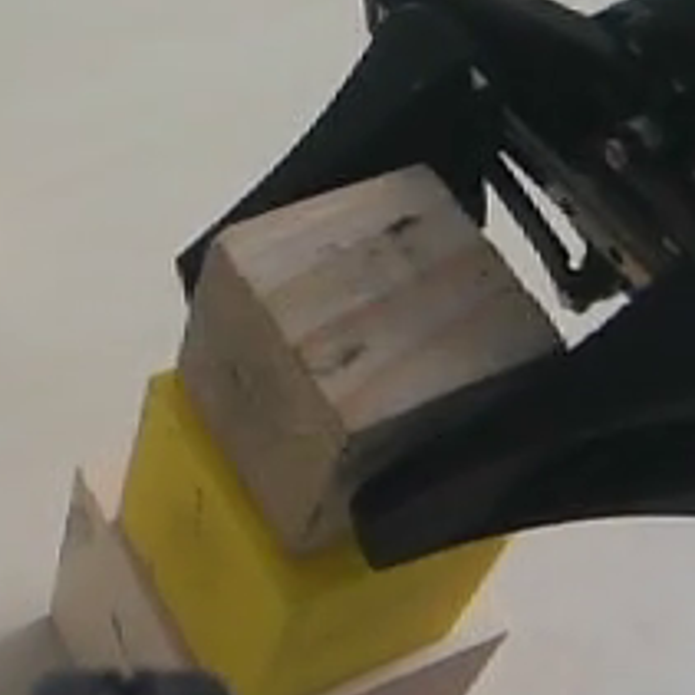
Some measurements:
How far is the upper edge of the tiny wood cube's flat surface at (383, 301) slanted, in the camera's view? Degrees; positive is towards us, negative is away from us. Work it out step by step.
Normal (right, down, forward): [0.18, -0.55, -0.81]
Result: -36

